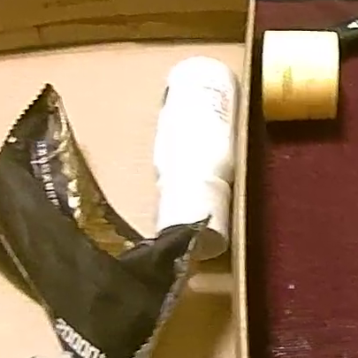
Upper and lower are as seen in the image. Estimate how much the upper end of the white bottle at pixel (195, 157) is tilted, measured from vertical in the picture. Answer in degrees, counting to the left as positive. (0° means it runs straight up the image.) -3
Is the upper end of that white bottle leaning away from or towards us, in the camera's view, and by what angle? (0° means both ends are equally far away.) 35° away from us
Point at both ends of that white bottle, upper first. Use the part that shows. (204, 56) and (193, 258)
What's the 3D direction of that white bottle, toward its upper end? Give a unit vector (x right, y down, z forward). (0.05, -0.85, 0.53)
